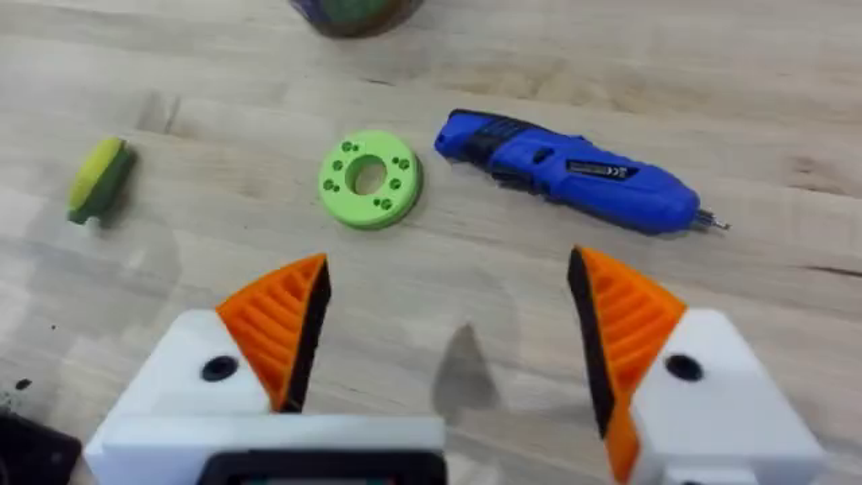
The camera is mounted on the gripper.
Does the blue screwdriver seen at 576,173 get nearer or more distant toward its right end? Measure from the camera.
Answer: Nearer.
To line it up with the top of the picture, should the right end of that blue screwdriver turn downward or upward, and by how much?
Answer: Turn it up by 21°.
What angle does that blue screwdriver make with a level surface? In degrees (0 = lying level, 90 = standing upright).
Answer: 2°.
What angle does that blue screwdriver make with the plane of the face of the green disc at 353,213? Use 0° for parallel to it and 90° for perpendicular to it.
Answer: 2°.
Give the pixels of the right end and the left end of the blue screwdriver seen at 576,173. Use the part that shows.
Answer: 727,231 and 442,122
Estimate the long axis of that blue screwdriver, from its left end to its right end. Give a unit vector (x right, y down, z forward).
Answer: [0.85, 0.41, -0.34]
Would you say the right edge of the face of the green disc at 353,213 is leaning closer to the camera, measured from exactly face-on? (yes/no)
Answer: Yes.
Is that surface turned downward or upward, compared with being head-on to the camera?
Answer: Up.
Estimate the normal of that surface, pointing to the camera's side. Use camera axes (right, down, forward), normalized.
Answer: [-0.21, -0.27, -0.94]
